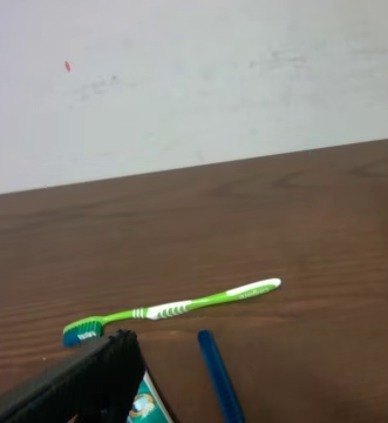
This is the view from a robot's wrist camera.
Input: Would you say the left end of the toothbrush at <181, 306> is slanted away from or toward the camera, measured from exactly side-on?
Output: away
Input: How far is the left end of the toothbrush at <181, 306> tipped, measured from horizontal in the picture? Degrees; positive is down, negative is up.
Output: 12
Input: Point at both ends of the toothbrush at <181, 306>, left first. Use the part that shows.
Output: <62, 331> and <281, 285>
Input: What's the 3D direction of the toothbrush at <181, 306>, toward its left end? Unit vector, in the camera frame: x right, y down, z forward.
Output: x=-0.98, y=0.18, z=0.12
